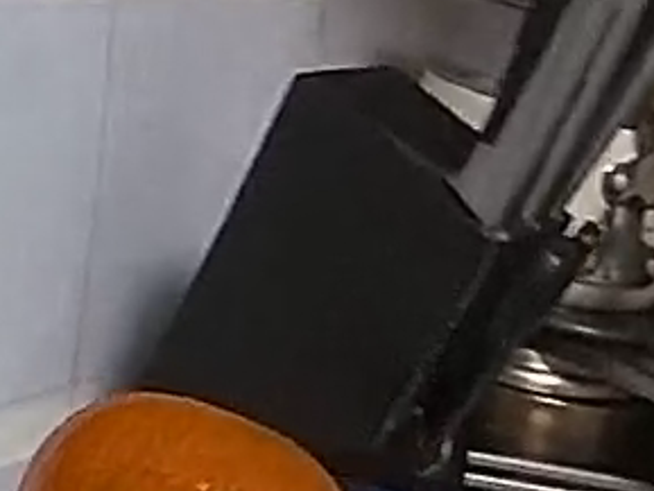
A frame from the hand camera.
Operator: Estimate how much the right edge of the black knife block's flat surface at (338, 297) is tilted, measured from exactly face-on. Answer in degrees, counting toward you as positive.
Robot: 30
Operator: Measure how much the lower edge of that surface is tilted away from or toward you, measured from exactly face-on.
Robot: away from me by 10°
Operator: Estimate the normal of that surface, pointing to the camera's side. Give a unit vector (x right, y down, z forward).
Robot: x=-0.50, y=0.13, z=-0.85
